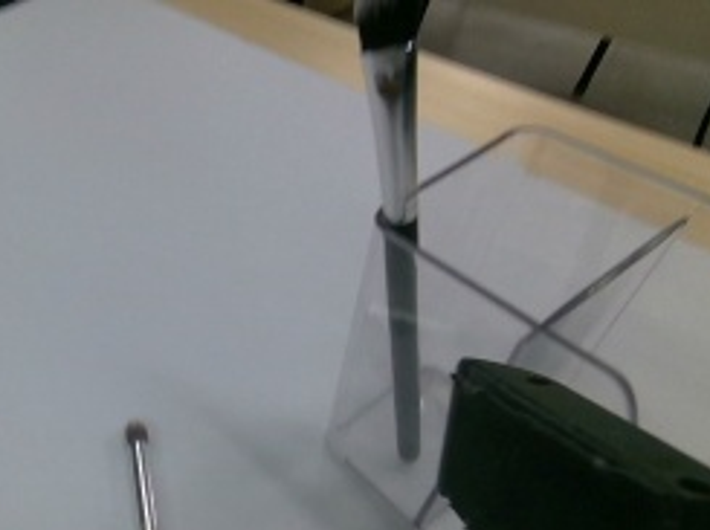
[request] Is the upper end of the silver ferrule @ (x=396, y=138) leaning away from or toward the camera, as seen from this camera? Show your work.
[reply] Ends: upper (x=390, y=47); lower (x=401, y=223)
Axis, lower to upper (right, down, forward): x=-0.11, y=-0.75, z=-0.66
Result: toward the camera
